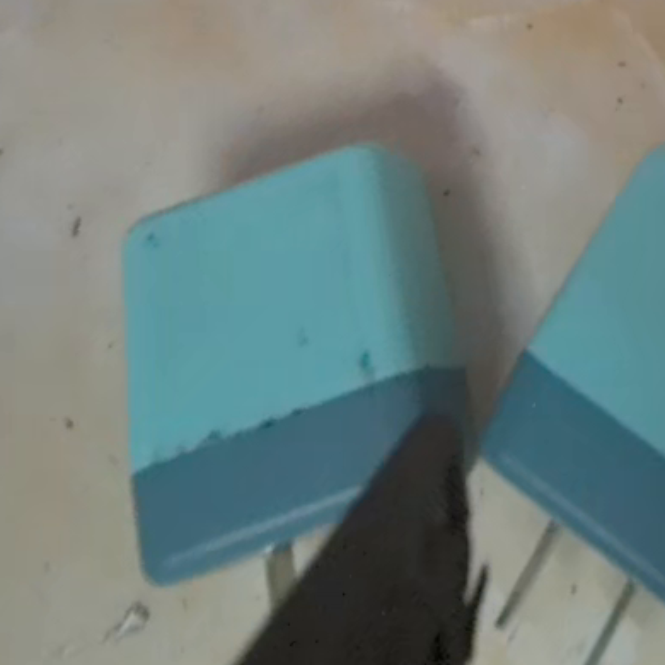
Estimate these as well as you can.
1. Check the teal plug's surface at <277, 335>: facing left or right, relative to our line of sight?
Left.
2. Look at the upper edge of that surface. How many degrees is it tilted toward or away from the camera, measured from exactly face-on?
8° away.
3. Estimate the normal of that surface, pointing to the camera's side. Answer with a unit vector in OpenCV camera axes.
(-0.40, -0.12, -0.91)
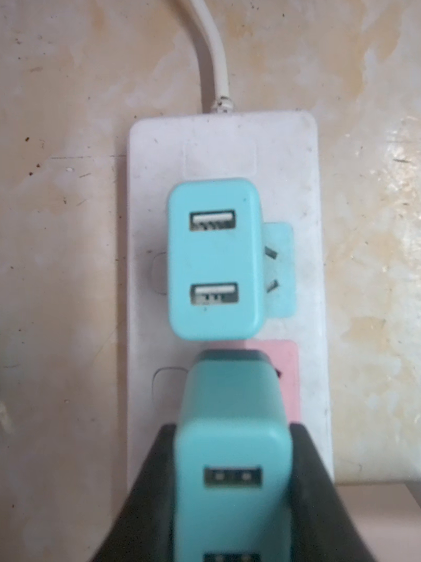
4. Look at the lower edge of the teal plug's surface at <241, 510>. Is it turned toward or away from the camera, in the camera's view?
Away.
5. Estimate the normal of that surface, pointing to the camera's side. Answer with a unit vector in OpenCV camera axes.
(-0.08, 0.09, -0.99)
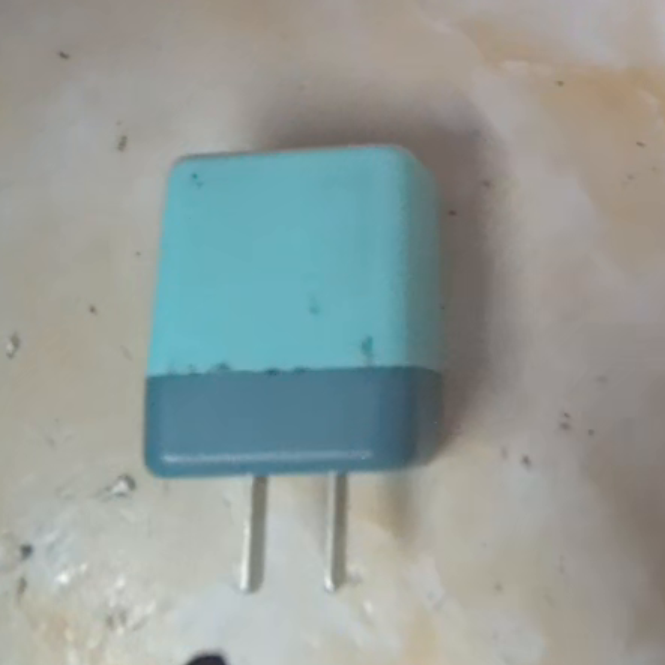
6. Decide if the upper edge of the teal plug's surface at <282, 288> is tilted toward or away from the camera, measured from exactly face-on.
Away.
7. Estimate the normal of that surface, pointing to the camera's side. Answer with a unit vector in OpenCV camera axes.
(-0.29, -0.15, -0.94)
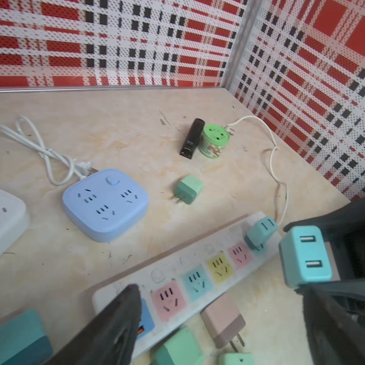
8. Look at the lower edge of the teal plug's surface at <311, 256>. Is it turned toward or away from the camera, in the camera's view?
Toward.
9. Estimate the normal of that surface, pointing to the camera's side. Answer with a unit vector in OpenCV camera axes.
(-0.15, -0.53, -0.84)
